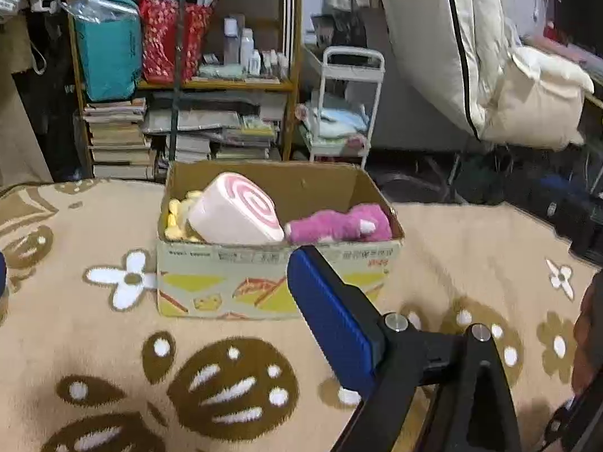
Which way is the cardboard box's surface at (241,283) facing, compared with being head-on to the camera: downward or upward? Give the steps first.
Normal (right, down, forward): [0.22, 0.64, -0.74]
Result: downward
